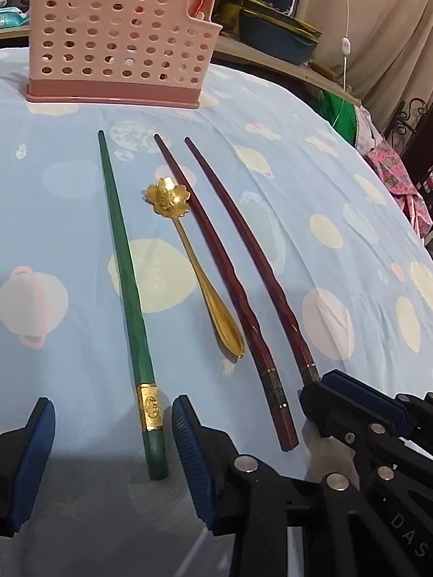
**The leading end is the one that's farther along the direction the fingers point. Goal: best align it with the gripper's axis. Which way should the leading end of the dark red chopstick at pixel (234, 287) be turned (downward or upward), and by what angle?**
turn it downward by 48 degrees

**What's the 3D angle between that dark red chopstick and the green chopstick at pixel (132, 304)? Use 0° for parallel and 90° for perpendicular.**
5 degrees

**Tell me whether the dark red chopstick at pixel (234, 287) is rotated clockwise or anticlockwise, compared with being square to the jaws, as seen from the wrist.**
anticlockwise

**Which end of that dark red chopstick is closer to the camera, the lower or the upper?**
the lower end

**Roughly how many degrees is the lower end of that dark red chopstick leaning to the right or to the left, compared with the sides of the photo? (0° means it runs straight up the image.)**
to the right by 23 degrees

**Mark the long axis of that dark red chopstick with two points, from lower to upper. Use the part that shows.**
(290, 450) and (154, 134)

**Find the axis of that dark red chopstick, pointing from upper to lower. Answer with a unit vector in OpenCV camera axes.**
[0.34, 0.83, -0.44]

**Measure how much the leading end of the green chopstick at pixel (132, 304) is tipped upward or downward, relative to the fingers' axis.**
upward by 47 degrees

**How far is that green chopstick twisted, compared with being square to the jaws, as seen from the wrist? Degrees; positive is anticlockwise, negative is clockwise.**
9

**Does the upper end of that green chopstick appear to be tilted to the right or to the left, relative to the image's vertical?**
to the left

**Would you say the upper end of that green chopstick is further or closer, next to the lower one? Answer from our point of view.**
further

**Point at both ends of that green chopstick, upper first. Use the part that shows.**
(99, 130) and (159, 479)

